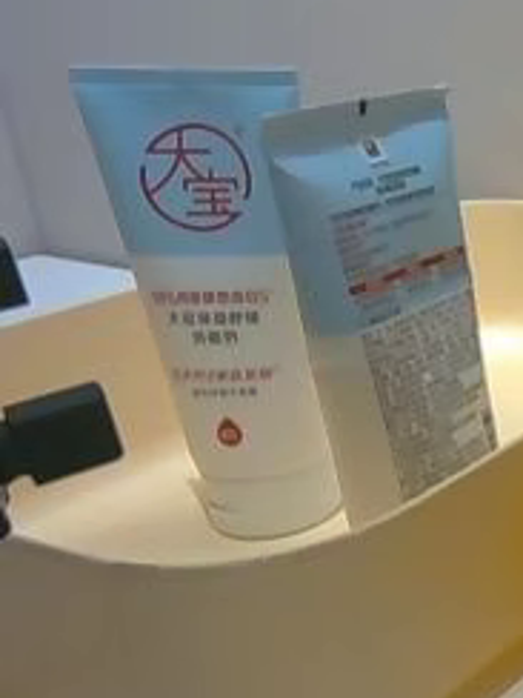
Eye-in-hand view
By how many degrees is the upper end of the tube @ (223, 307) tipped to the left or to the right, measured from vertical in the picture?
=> Left by 13°.
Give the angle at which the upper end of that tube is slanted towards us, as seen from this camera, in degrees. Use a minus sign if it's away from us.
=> 8
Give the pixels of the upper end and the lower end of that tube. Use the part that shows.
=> (166, 65) and (276, 535)
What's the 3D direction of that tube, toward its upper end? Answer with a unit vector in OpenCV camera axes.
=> x=-0.19, y=-0.97, z=-0.17
